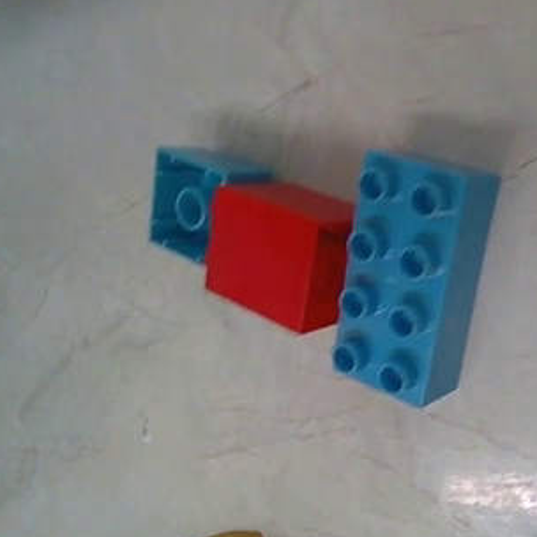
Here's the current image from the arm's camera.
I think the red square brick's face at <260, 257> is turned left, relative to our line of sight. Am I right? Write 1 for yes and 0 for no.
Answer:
1
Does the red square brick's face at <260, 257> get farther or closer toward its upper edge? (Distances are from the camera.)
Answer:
closer
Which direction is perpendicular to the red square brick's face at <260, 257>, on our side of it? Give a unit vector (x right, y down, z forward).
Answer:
(-0.70, 0.12, -0.70)
